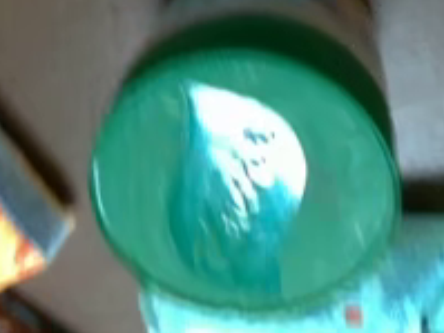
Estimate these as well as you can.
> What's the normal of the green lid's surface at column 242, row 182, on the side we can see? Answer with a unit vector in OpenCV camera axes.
(-0.11, 0.43, -0.90)
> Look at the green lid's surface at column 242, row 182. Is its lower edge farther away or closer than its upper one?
farther away
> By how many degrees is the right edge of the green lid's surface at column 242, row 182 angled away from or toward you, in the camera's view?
toward me by 5°
